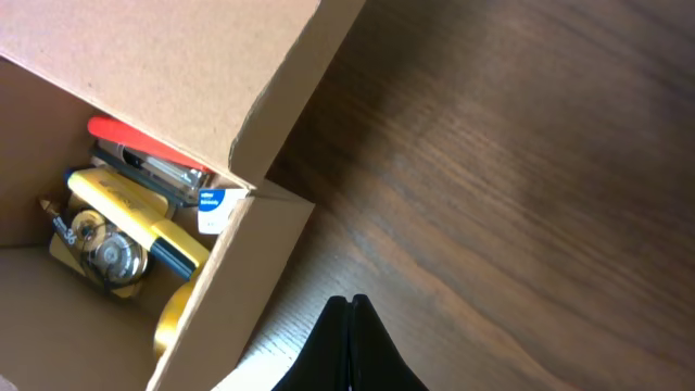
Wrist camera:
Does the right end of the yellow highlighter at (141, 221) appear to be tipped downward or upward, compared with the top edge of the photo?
downward
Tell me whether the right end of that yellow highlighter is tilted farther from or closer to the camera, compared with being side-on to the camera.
closer to the camera
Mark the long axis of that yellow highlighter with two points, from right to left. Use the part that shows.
(201, 268) and (74, 166)
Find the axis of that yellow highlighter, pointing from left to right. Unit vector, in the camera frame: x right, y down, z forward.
[0.82, 0.56, -0.15]
